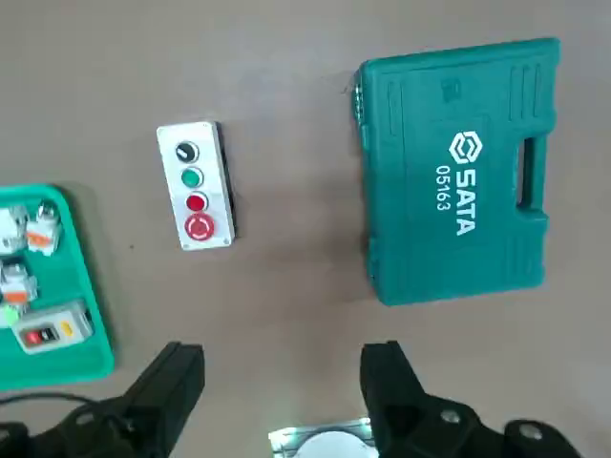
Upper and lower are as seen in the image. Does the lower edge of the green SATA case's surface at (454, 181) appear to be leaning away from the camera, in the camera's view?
Yes
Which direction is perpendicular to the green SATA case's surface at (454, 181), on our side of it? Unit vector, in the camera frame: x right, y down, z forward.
[0.04, 0.28, -0.96]
